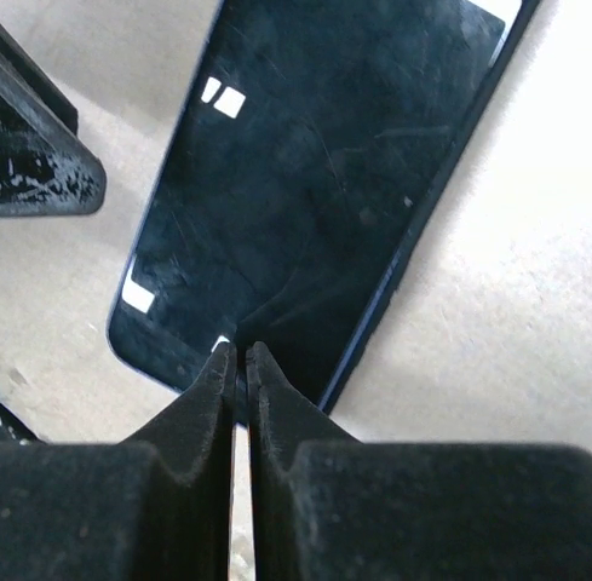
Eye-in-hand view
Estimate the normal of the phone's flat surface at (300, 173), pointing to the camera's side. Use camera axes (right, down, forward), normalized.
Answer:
(-0.23, 0.16, -0.96)
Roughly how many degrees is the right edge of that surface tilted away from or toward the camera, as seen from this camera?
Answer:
toward by 13 degrees
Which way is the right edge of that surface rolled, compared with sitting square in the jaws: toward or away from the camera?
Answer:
toward
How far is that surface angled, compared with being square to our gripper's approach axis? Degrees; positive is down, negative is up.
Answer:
-40
